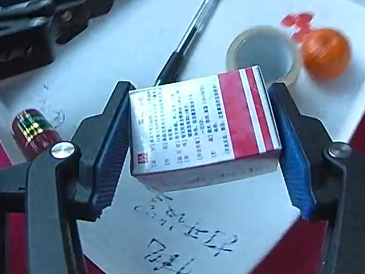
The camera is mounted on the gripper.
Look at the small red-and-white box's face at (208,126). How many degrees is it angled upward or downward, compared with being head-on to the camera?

upward by 21 degrees

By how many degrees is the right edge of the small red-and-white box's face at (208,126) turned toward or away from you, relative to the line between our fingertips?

toward me by 7 degrees

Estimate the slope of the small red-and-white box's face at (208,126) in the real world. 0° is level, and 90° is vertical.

4 degrees

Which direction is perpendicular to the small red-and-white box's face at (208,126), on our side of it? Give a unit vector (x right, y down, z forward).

x=-0.16, y=-0.32, z=-0.93

